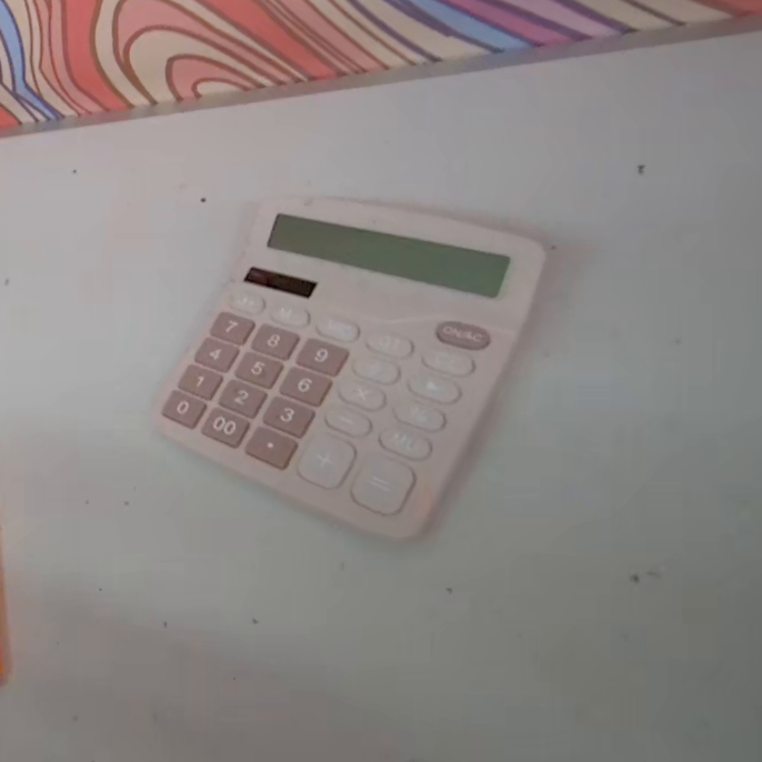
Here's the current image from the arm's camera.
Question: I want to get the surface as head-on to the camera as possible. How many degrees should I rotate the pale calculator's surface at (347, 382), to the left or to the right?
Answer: Turn it 10 deg right.

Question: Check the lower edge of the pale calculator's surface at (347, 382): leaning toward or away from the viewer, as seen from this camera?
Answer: Toward.

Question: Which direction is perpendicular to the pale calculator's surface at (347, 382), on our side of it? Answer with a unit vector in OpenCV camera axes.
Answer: [-0.13, -0.49, -0.86]

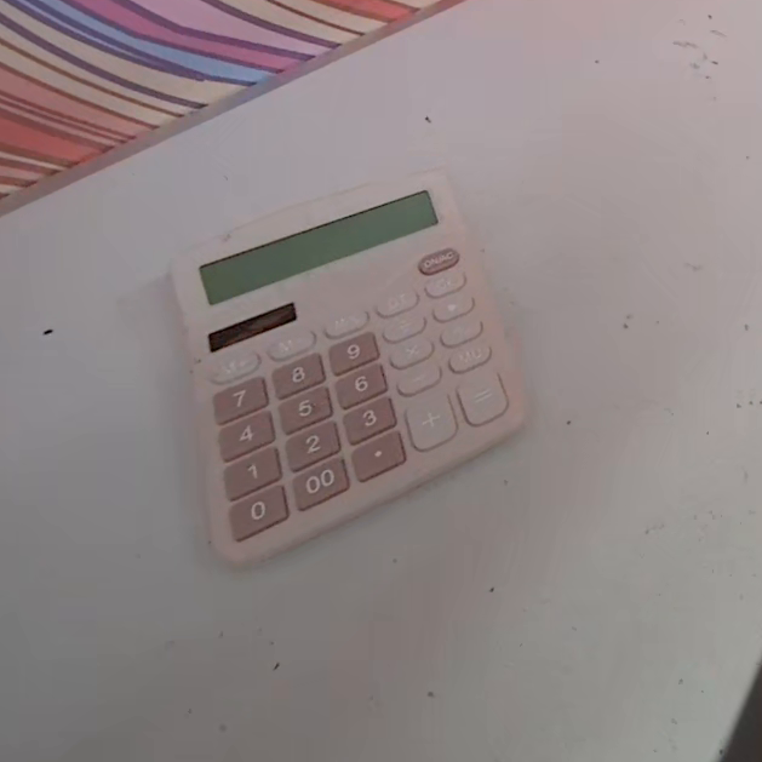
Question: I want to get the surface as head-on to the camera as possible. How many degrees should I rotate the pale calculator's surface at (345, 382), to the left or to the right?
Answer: Turn it 19 deg right.

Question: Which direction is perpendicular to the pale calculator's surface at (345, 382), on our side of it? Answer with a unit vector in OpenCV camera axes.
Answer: [-0.27, -0.44, -0.86]

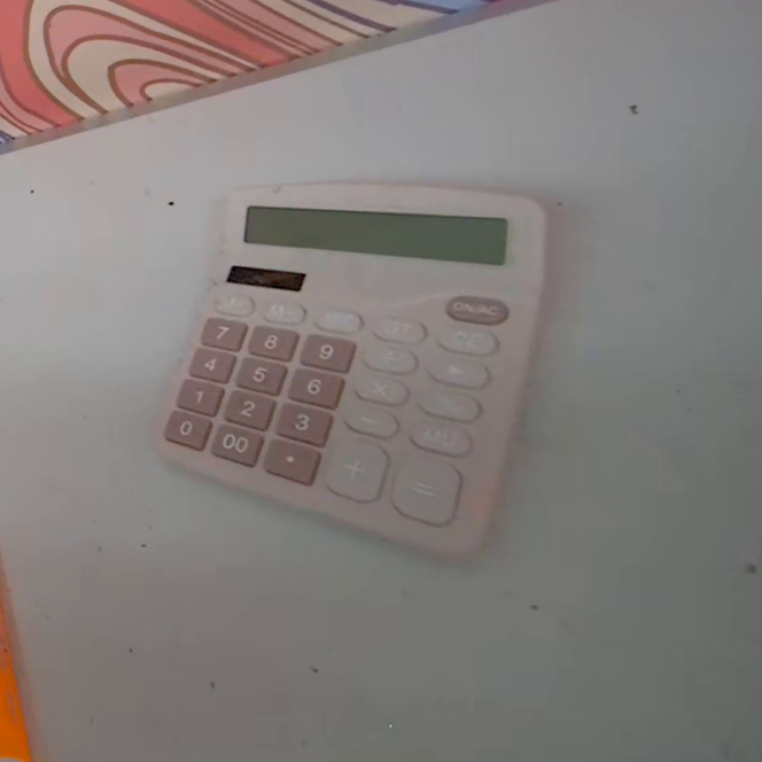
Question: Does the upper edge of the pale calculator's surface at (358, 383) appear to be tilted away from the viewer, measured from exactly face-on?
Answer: Yes.

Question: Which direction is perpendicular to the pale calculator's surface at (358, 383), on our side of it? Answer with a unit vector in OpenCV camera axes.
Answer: [-0.25, -0.47, -0.85]

